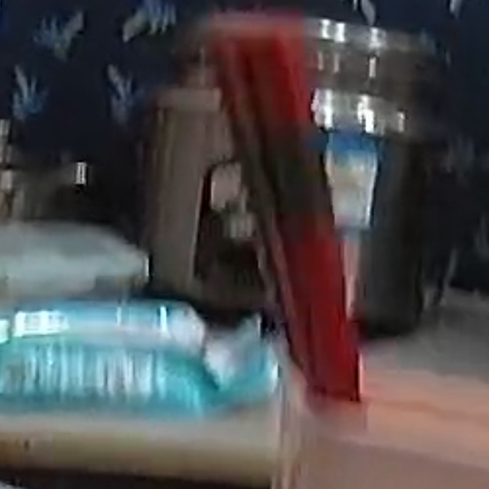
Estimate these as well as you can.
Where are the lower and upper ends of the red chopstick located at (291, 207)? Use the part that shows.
(333, 407) and (246, 11)

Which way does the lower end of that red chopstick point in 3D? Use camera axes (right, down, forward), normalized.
(0.21, 0.93, 0.29)

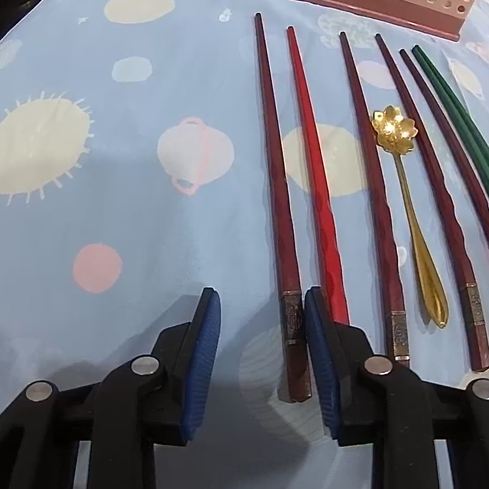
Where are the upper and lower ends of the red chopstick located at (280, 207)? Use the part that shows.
(257, 13) and (299, 401)

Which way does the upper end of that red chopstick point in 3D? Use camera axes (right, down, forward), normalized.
(-0.04, -0.90, 0.43)

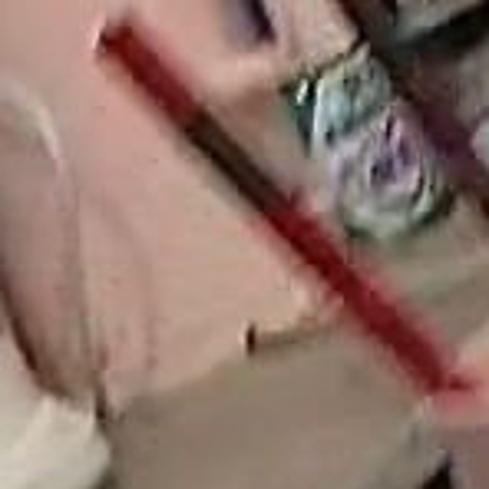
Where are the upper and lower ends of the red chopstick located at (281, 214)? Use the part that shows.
(105, 23) and (463, 402)

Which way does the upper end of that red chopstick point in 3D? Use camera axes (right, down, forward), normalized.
(-0.71, -0.69, -0.09)

